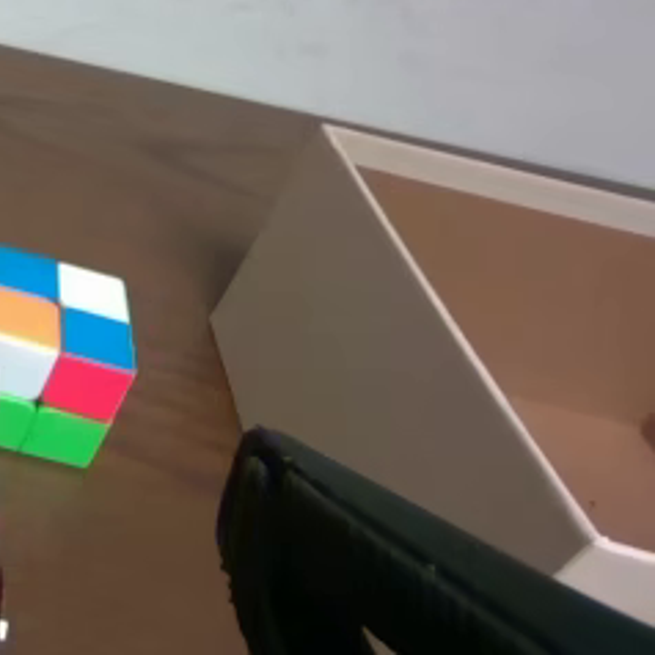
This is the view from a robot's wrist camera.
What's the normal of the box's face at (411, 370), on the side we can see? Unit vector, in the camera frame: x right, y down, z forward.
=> [-0.86, -0.22, -0.47]
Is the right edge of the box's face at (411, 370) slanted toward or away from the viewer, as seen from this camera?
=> toward
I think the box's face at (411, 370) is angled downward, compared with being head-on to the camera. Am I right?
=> nope
